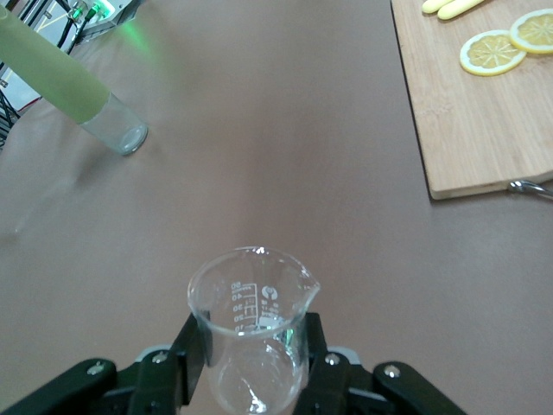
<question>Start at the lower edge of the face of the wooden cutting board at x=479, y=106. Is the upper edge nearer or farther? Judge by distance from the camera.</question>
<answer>farther</answer>
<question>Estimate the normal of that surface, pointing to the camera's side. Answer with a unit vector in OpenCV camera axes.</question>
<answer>[-0.42, -0.45, -0.79]</answer>
